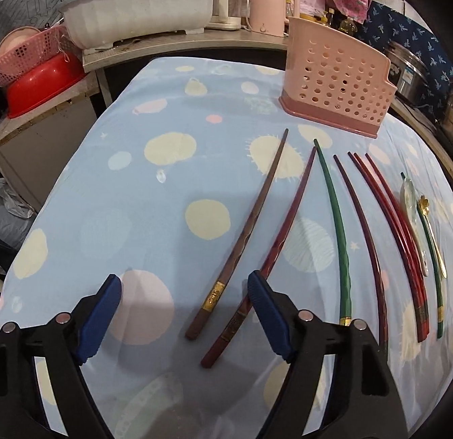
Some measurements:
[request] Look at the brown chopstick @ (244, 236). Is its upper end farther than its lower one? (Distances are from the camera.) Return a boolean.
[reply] True
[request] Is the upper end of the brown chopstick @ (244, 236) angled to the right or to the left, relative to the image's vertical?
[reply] To the right
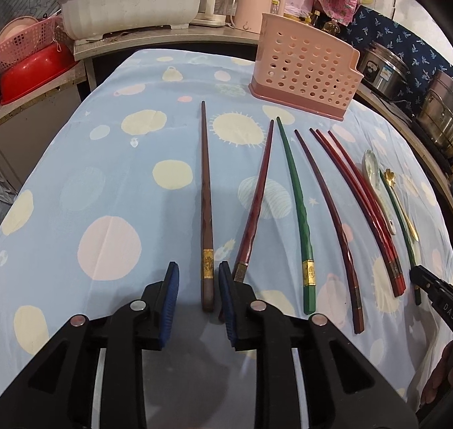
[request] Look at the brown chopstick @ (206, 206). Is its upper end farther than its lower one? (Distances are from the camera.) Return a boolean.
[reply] True
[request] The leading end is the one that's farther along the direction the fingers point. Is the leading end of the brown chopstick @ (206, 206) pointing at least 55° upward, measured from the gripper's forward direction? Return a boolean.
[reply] False
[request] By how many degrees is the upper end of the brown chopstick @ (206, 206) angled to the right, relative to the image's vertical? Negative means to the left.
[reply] -1
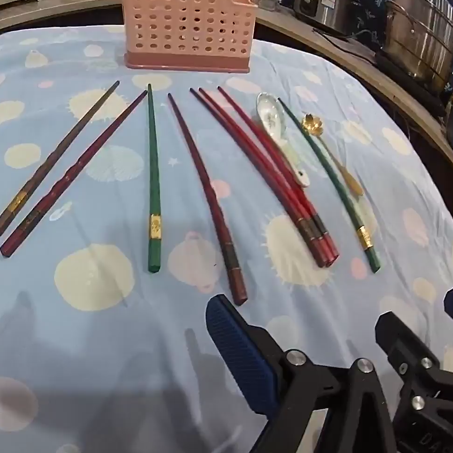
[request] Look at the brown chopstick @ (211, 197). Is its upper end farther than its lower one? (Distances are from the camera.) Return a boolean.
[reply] True
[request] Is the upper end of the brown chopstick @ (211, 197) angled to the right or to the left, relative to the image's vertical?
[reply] To the left
